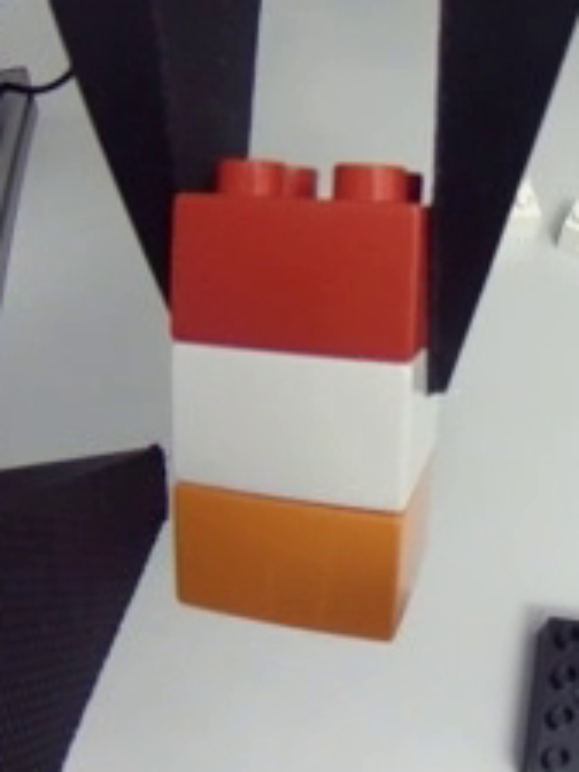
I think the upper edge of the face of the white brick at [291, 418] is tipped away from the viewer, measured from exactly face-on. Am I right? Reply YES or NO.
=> NO
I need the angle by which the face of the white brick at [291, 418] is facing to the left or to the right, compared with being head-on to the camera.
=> 17° to the left
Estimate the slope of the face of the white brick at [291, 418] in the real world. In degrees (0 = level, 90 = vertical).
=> 49°
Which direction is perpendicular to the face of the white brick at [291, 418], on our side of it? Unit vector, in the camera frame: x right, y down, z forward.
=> [-0.29, 0.23, -0.93]
